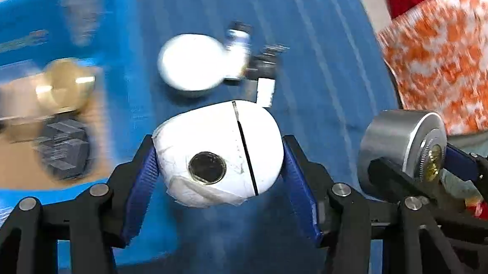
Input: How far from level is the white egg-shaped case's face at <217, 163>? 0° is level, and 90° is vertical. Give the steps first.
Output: Normal (right, down, forward): (0.10, 0.20, -0.98)
Up: (0.23, -0.05, -0.97)
Result: 16 deg.
